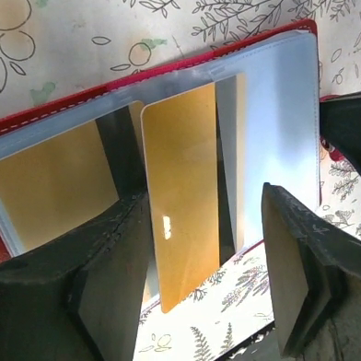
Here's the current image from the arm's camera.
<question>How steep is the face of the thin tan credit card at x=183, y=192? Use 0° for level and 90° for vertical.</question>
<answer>7°</answer>
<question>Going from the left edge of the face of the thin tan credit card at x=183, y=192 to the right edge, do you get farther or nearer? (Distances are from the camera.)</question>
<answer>farther</answer>
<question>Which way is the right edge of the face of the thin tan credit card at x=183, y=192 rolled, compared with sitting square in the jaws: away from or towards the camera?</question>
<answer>away</answer>
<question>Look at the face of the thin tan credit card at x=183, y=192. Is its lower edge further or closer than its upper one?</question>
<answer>further</answer>
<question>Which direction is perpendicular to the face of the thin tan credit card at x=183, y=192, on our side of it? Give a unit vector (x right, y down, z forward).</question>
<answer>(0.62, 0.35, -0.71)</answer>
